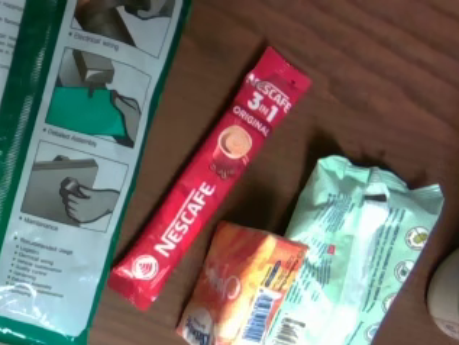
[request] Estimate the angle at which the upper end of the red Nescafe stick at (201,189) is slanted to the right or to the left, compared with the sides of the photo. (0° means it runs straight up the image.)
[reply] 35 degrees right
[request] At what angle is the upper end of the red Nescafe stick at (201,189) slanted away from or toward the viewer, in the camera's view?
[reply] 10 degrees away
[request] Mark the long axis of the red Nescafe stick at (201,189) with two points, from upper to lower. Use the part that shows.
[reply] (293,59) and (124,298)
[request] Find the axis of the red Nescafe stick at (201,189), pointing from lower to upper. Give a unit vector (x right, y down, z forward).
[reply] (0.53, -0.82, 0.21)
